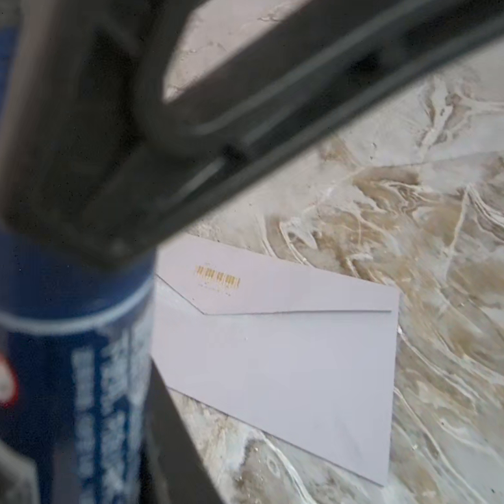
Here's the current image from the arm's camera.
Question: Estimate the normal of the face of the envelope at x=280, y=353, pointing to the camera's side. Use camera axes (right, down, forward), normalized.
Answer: (0.01, -0.53, -0.85)

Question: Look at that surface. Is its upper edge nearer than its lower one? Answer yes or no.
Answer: no

